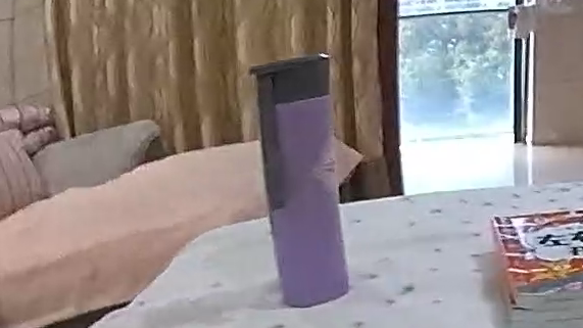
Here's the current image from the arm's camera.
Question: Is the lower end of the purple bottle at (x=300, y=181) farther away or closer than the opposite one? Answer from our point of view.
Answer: Farther away

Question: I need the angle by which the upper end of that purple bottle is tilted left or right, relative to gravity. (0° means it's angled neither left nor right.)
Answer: 0°

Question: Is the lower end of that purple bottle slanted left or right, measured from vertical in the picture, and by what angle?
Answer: Right by 7°

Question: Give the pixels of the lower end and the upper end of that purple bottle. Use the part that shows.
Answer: (x=320, y=305) and (x=291, y=57)

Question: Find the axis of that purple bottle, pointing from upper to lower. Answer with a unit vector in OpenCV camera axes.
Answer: [0.15, 0.97, 0.17]

